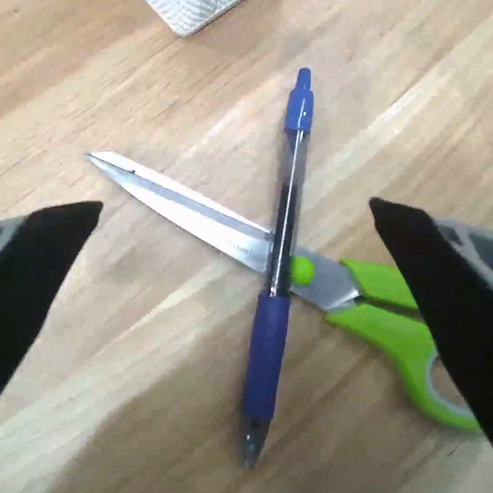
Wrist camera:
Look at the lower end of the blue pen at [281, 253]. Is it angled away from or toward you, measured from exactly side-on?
toward

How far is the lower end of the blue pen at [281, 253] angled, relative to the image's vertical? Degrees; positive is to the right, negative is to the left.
-8

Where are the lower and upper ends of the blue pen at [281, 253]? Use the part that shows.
[247, 466] and [306, 68]

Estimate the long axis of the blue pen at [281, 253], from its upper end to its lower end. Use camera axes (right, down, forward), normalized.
[-0.17, 0.98, -0.12]

